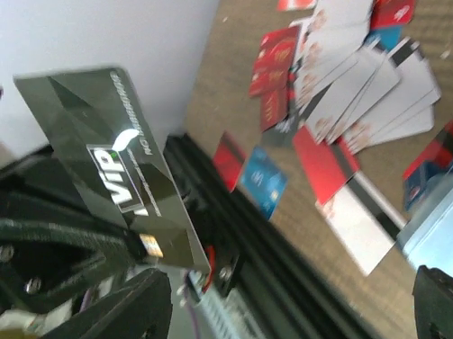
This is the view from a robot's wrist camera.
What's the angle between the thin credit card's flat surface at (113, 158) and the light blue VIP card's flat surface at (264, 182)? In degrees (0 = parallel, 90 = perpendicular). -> 52°
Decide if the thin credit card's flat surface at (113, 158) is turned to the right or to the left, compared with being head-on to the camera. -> to the left
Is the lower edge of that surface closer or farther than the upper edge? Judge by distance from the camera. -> farther
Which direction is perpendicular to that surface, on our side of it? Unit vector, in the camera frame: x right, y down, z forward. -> x=-0.40, y=0.52, z=-0.76
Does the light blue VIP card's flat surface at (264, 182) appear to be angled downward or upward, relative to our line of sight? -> upward
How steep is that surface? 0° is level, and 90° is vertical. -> 0°
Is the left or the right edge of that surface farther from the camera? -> the left edge
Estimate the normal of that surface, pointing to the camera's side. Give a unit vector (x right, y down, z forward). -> x=-0.88, y=-0.15, z=-0.45
